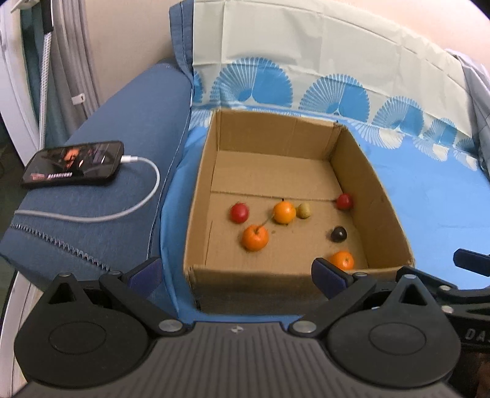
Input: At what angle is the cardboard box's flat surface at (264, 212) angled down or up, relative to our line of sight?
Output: 40° up.
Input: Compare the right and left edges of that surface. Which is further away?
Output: The right edge.
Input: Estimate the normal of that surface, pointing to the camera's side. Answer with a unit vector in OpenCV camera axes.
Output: (0.10, -0.67, -0.73)
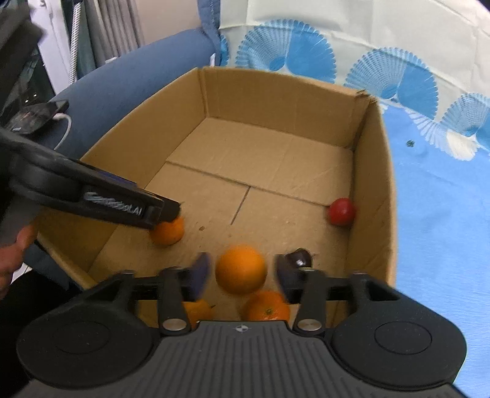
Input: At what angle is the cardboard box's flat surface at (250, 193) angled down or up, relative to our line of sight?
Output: 40° up.
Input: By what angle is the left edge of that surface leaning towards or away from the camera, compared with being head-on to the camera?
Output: 0°.
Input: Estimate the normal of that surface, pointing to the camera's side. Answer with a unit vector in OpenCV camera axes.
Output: (-0.02, -0.62, -0.78)
